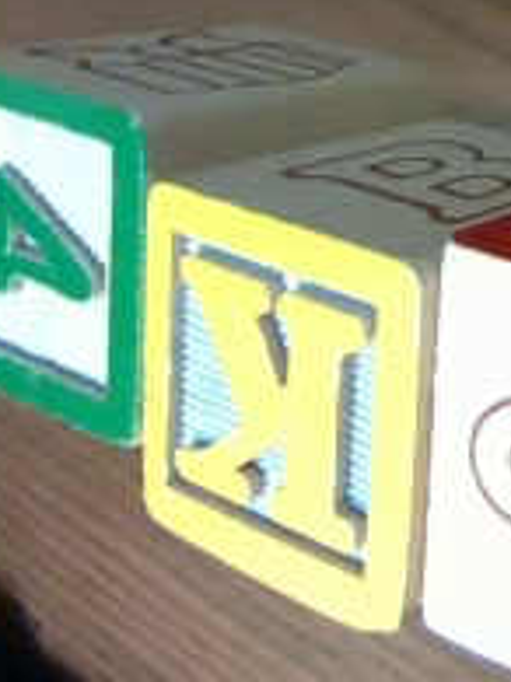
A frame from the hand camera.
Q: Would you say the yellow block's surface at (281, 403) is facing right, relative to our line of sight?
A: No.
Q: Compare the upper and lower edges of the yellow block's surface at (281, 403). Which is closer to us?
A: The upper edge.
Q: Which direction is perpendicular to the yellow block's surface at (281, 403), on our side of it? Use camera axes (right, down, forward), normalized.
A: (-0.81, 0.20, -0.56)
